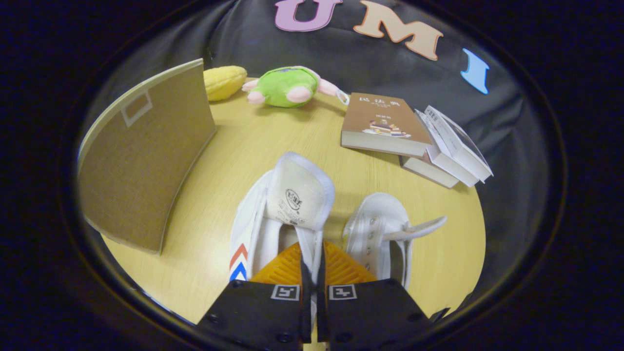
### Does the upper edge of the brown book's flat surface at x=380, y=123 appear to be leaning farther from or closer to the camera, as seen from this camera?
farther

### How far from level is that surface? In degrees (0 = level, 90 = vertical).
17 degrees

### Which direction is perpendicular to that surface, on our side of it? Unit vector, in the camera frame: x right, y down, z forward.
x=-0.12, y=-0.64, z=-0.76

